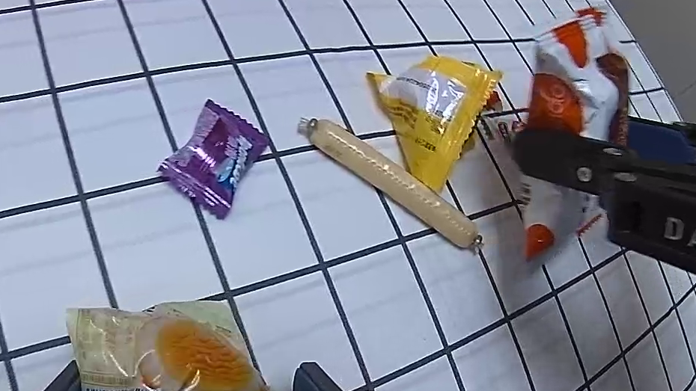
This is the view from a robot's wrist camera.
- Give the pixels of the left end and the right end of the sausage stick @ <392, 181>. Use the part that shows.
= <301, 119> and <480, 246>
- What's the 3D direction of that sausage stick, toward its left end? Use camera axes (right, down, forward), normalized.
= (-0.82, -0.55, -0.14)
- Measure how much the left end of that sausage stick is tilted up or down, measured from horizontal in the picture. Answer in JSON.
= {"direction": "up", "degrees": 35}
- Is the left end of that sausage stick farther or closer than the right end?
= Closer
